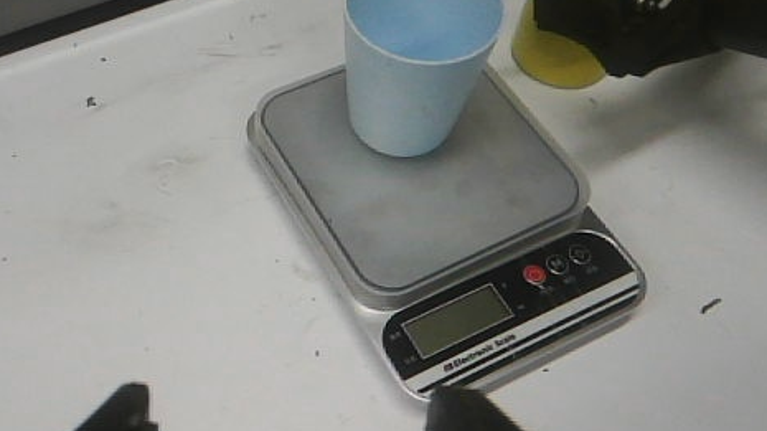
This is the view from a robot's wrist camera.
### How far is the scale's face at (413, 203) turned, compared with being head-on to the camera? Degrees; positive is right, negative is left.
11

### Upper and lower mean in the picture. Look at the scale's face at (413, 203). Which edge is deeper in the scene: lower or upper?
upper

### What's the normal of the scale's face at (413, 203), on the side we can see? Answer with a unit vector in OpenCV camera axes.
x=0.13, y=-0.55, z=-0.83

